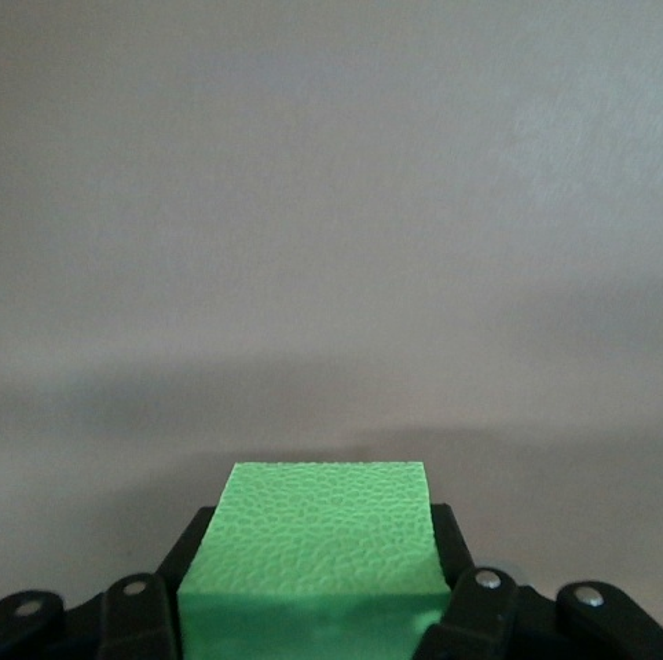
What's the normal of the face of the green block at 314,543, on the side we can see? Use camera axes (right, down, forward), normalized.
(-0.03, -0.97, -0.22)
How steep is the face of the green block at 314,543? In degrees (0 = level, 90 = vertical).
84 deg
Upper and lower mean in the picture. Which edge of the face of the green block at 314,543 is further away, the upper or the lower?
Upper
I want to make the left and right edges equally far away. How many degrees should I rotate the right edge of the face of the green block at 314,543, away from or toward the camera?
Turn it away from the camera by 5 deg
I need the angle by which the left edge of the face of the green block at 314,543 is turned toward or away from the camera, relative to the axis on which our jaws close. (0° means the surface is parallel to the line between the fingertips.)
0 deg
